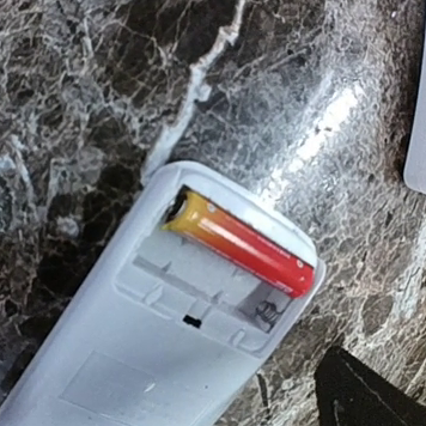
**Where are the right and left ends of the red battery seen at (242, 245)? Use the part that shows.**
(310, 286) and (174, 204)

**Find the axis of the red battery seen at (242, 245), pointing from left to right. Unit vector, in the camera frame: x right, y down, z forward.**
x=0.78, y=0.49, z=0.40

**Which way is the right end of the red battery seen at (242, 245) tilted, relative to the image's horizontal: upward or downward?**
Down

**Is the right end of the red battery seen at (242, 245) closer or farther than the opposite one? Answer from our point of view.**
Farther

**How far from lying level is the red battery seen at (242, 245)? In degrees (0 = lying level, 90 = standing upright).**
0°

